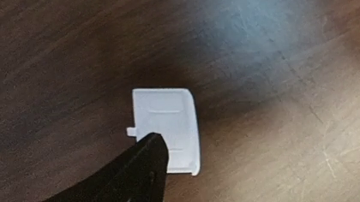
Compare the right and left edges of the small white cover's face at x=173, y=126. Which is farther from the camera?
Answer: Left.
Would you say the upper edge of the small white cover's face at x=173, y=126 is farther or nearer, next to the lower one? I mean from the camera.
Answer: Nearer.
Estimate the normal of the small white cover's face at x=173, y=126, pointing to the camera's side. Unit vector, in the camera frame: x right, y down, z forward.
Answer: x=-0.19, y=0.13, z=-0.97
